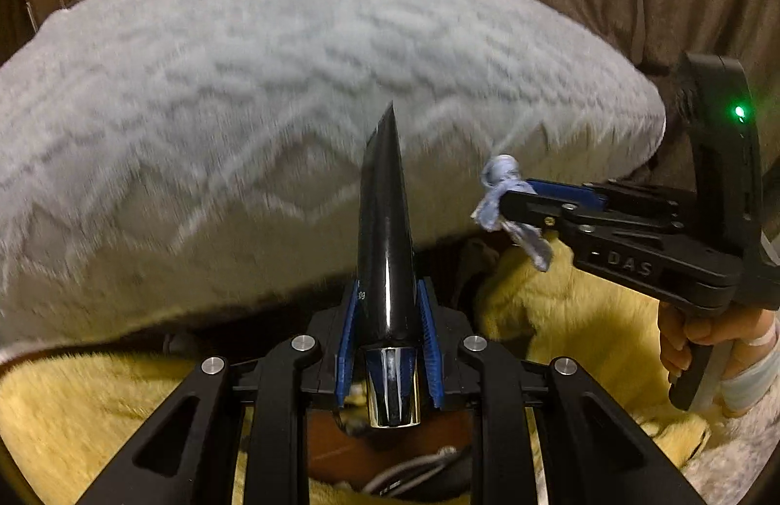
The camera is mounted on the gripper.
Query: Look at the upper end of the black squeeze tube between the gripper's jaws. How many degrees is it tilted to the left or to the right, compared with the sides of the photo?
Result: 3° to the left.
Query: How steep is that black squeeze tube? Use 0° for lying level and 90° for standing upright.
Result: 1°.
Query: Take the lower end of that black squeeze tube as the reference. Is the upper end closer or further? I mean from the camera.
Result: Further.
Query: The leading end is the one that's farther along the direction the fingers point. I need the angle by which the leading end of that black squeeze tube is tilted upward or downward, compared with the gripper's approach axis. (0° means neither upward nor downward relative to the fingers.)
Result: 40° upward.
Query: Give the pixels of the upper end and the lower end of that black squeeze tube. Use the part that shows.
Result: (379, 105) and (395, 429)
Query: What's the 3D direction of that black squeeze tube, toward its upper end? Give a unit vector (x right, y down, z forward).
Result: x=-0.05, y=-0.89, z=0.46
